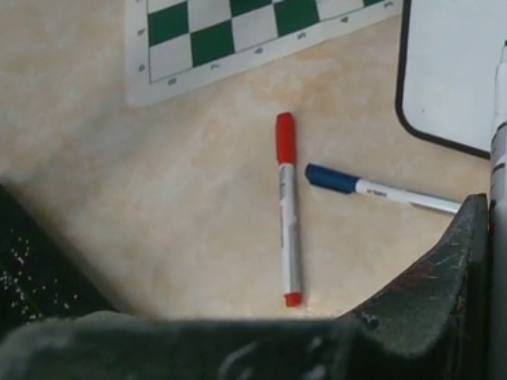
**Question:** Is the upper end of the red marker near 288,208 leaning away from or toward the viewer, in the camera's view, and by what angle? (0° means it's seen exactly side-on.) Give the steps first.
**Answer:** Ends: upper 283,113; lower 293,306
Axis, lower to upper (right, down, forward): (-0.04, -0.92, 0.39)
Result: 21 degrees away from the viewer

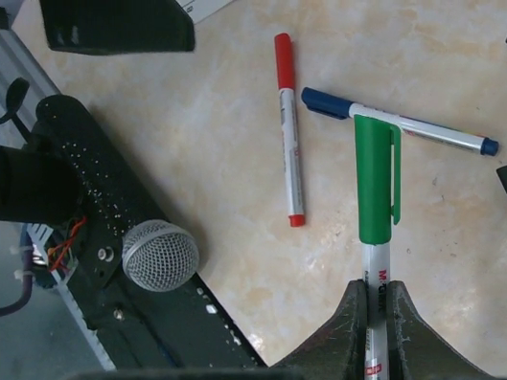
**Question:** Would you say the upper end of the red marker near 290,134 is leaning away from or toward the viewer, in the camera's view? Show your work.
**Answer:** Ends: upper 282,33; lower 297,226
Axis, lower to upper (right, down, forward): (-0.05, -0.97, 0.23)
Result: Away from the viewer

